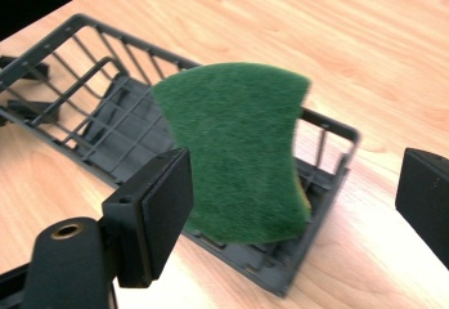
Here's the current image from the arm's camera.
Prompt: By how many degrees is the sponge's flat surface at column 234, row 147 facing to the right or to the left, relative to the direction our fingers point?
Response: 1 degree left

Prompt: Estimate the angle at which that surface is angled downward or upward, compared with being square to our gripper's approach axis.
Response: 2 degrees down

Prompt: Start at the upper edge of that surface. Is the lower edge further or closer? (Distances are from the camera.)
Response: further

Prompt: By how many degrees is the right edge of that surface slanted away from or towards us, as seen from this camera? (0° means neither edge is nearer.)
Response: 9 degrees towards

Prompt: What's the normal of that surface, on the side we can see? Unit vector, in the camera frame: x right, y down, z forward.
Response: x=-0.18, y=0.34, z=-0.92

